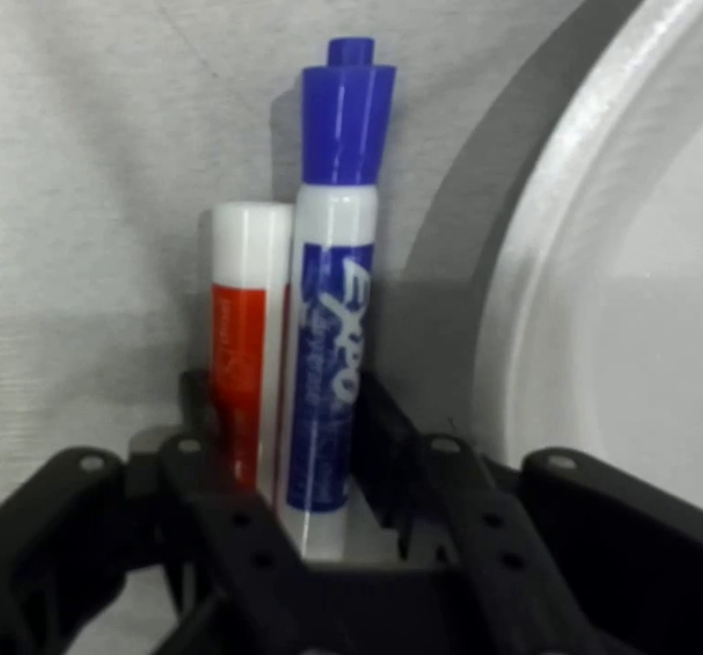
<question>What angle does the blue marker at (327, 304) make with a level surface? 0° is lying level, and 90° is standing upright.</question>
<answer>3°</answer>
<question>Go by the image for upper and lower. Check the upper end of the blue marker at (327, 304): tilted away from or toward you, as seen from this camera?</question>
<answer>toward me</answer>
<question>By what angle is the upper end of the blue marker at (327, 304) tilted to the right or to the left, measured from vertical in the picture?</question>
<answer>to the right by 5°</answer>
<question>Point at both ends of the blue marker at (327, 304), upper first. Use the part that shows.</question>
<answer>(352, 38) and (304, 558)</answer>
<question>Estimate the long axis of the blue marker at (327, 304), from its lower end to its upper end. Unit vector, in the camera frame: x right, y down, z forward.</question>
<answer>[0.10, -0.97, -0.24]</answer>
